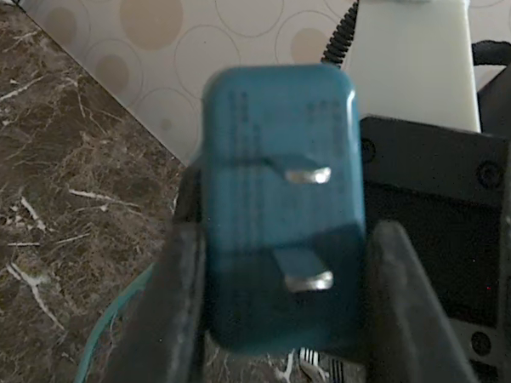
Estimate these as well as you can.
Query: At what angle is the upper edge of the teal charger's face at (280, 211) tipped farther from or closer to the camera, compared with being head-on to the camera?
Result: closer to the camera by 6°
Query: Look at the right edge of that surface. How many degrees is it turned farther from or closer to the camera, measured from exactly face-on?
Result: farther from the camera by 7°
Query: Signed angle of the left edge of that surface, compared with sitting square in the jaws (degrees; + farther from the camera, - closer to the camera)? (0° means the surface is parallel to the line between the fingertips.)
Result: -6
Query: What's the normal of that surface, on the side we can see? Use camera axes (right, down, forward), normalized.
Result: (0.08, 0.07, -0.99)
